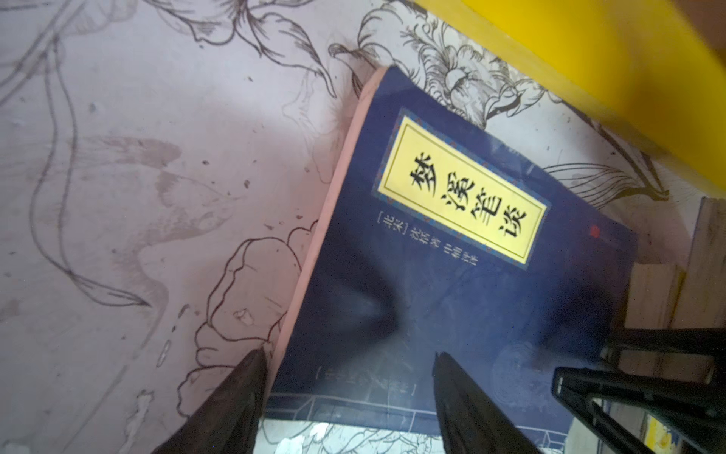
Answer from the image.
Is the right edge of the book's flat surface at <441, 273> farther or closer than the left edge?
Farther.
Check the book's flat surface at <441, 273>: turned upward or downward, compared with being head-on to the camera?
Down.
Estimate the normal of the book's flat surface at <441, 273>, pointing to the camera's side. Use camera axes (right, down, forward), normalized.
[0.37, 0.11, -0.92]
